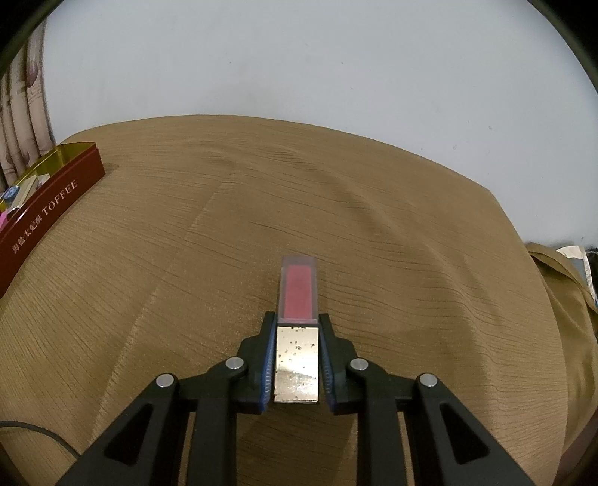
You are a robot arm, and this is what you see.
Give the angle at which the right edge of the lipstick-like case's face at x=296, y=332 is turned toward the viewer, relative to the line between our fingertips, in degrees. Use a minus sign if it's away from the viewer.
-1
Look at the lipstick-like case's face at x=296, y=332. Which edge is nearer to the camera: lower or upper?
Lower
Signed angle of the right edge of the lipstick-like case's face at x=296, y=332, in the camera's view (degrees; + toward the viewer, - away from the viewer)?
-1
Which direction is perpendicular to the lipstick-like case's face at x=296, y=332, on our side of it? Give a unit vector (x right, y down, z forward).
x=0.03, y=-0.68, z=-0.73
